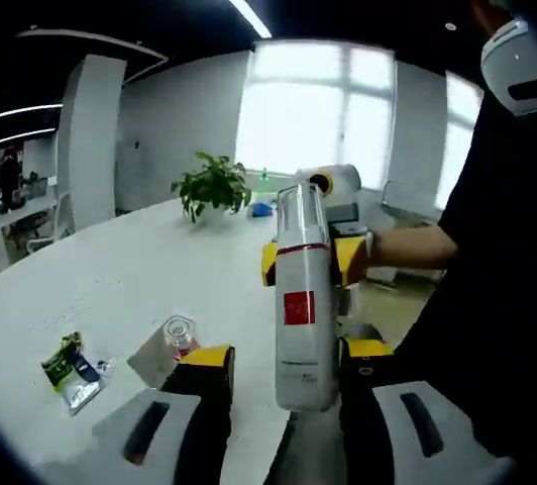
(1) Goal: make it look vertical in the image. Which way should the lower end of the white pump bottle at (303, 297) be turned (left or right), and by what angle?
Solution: turn it 1 deg left
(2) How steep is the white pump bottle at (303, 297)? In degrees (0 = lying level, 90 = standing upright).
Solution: 47 deg
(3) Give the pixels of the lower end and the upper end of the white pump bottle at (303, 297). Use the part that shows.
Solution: (302, 411) and (298, 182)
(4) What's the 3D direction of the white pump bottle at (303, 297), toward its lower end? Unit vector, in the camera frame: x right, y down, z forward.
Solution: x=-0.01, y=0.94, z=-0.33
